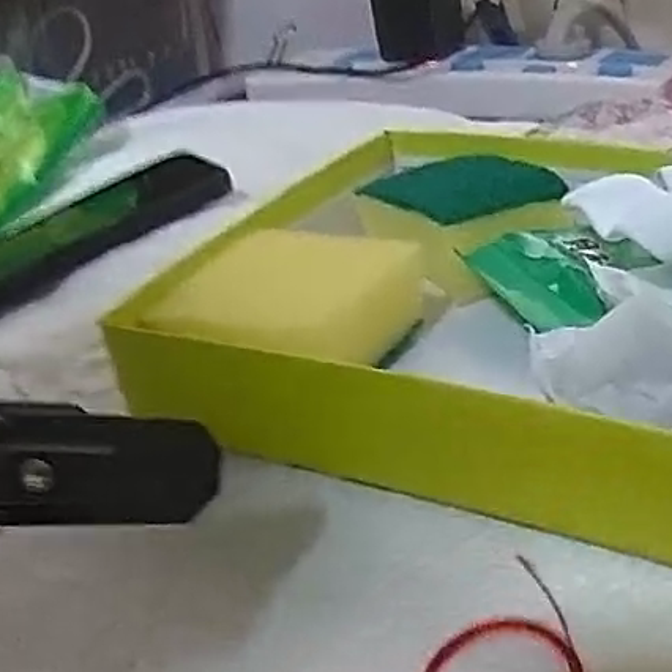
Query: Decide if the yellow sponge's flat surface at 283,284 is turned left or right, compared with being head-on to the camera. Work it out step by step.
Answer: Normal (right, down, forward): x=-0.23, y=-0.84, z=-0.49
Result: Left
